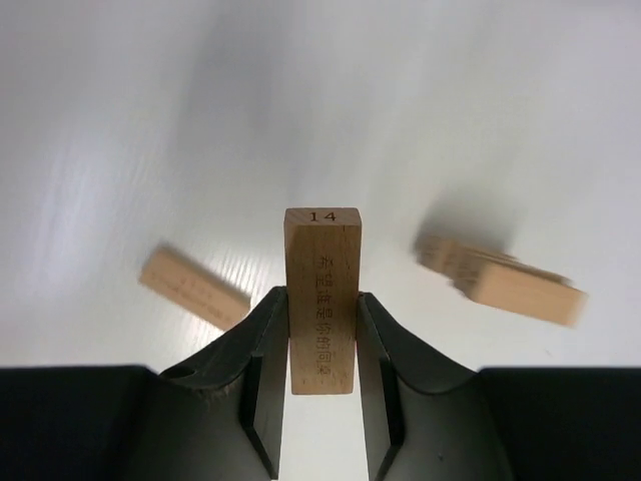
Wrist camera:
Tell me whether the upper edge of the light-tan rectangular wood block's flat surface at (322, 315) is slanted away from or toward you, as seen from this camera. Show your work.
Normal (right, down, forward): (0.04, 0.42, -0.91)
Result: Toward
